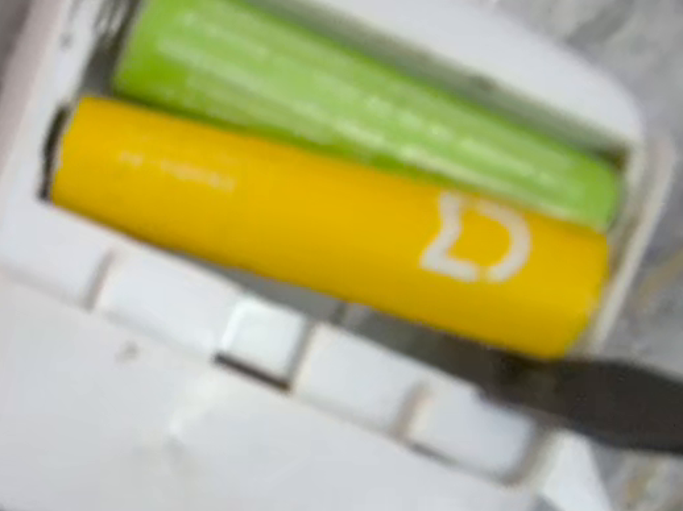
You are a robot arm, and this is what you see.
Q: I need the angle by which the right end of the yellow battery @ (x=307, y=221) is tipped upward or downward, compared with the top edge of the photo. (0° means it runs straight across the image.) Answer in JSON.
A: {"direction": "down", "degrees": 18}
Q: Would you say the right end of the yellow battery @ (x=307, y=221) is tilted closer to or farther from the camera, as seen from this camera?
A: farther
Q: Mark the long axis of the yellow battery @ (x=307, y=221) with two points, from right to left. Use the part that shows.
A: (x=594, y=312) and (x=59, y=142)
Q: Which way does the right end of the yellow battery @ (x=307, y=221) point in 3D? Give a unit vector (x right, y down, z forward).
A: x=0.90, y=0.31, z=0.30
